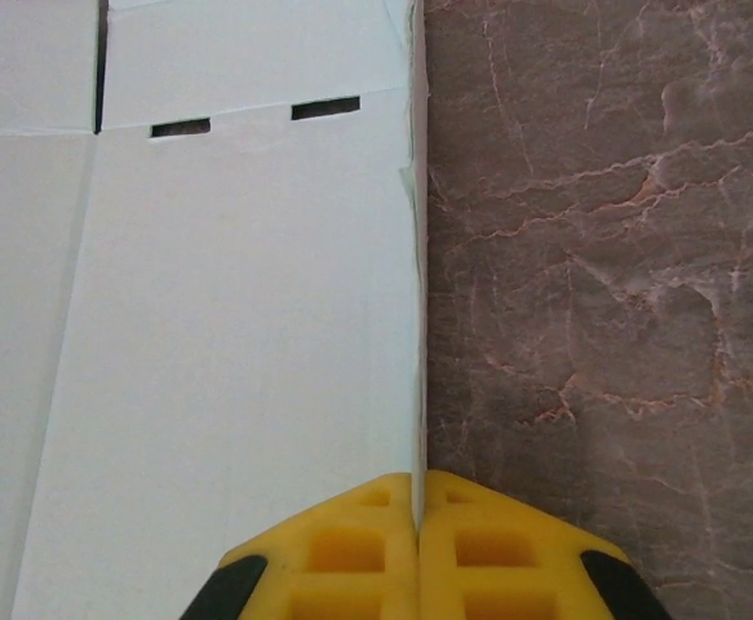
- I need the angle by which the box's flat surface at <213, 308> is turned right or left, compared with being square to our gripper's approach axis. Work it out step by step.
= Normal (right, down, forward): (-0.26, -0.24, -0.94)
Fingers: (0.07, -0.44, 0.89)
Result: Left by 13 deg
